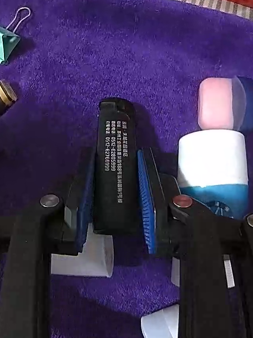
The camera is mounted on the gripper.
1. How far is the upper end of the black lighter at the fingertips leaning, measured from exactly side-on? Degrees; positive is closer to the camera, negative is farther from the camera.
-14
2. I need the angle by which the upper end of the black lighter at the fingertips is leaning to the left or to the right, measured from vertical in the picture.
Right by 1 deg.
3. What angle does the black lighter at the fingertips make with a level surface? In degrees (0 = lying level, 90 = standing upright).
1 deg.
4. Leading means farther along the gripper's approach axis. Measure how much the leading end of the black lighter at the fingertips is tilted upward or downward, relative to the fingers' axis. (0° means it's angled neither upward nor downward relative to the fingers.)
Up by 45 deg.
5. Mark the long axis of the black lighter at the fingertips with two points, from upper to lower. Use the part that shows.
column 116, row 98 and column 115, row 235
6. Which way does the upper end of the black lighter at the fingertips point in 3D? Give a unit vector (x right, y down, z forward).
(0.00, -0.98, 0.21)
